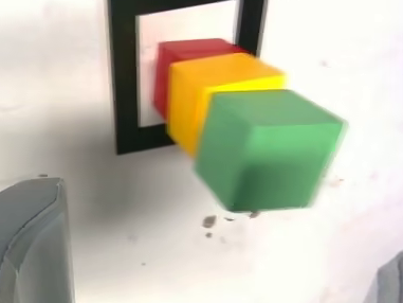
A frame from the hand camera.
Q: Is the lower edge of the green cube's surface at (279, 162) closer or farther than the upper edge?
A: farther
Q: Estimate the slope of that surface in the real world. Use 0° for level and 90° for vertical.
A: 2°
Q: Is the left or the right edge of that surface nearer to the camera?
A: the left edge
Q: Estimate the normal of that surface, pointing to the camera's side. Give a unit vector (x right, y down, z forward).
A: [0.37, 0.45, -0.81]
